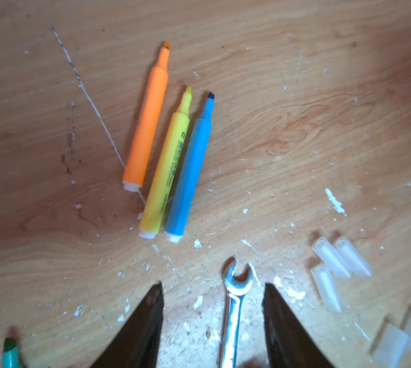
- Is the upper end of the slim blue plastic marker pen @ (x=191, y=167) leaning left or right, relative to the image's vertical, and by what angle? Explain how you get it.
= Ends: upper (x=212, y=92); lower (x=171, y=241)
Result: 15° right.
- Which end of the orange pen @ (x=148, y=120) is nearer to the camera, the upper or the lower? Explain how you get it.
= Ends: upper (x=167, y=42); lower (x=130, y=191)
Axis, lower to upper (right, down, forward): x=0.21, y=-0.97, z=0.09
Result: Lower.
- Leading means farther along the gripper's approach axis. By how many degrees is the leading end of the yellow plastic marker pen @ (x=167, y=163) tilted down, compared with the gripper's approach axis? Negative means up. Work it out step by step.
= Ends: upper (x=189, y=86); lower (x=146, y=238)
Axis, lower to upper (right, down, forward): x=0.26, y=-0.96, z=0.08
Fingers: x=0.01, y=-0.48, z=0.88
Result: -56
